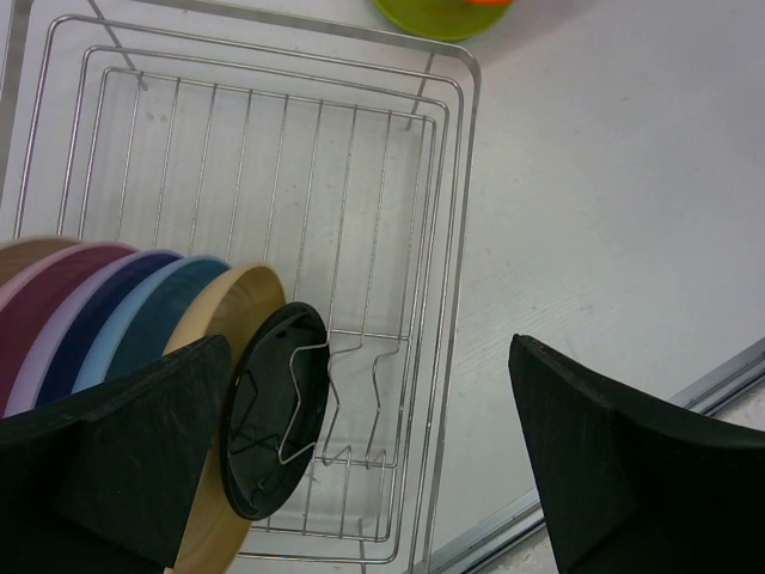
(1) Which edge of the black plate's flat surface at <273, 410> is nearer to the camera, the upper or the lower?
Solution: The upper edge.
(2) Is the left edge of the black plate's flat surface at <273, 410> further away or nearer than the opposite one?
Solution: Nearer.
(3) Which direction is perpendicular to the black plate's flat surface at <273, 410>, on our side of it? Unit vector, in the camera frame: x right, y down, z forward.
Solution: [0.94, 0.08, -0.34]
